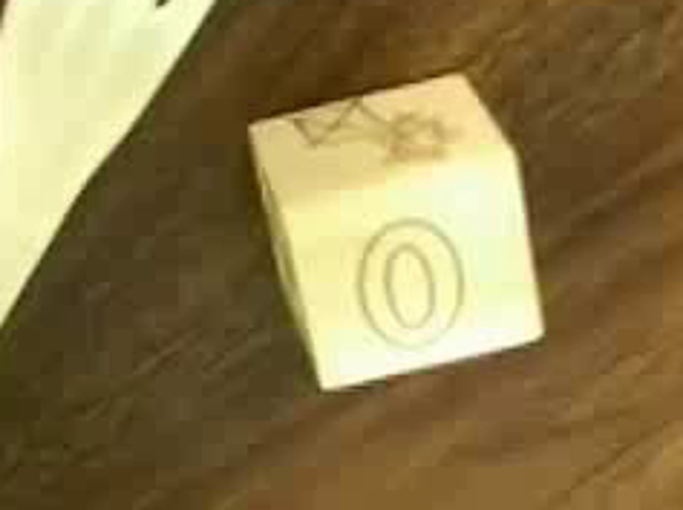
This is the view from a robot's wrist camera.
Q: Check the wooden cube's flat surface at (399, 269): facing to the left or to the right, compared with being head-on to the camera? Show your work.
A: Normal (right, down, forward): (0.20, 0.44, -0.88)
Result: Right
